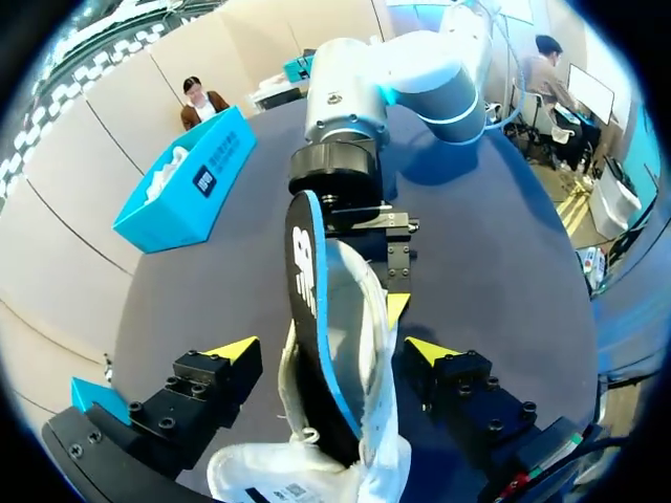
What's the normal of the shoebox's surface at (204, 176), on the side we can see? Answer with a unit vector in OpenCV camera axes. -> [0.96, -0.08, -0.25]
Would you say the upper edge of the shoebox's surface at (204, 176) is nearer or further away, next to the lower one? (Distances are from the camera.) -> further away
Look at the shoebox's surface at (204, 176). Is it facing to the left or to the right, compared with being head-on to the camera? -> to the right
